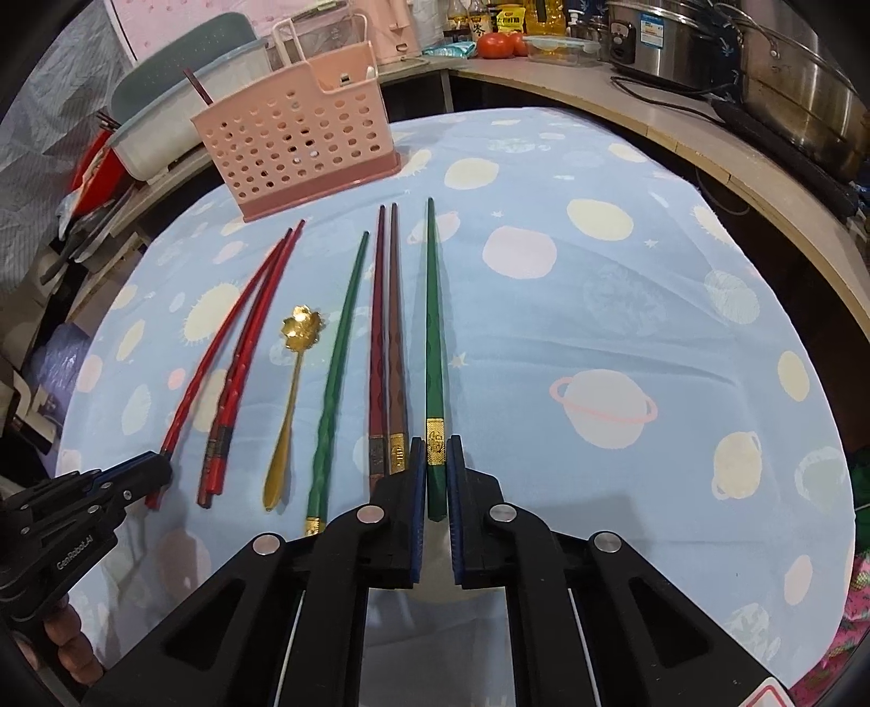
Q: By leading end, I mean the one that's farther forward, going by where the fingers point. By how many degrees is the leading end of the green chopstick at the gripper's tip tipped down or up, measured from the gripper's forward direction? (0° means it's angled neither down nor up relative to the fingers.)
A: up by 36 degrees
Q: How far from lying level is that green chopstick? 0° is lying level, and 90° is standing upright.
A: 7 degrees
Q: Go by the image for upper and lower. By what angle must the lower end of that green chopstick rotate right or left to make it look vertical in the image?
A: turn it left by 1 degree
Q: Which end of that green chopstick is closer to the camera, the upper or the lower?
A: the lower end
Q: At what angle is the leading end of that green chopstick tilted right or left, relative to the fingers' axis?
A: left by 2 degrees
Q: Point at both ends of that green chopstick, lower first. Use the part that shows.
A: x=437, y=521 and x=431, y=198
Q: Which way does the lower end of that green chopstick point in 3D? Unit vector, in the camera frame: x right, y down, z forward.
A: x=0.02, y=0.75, z=-0.67
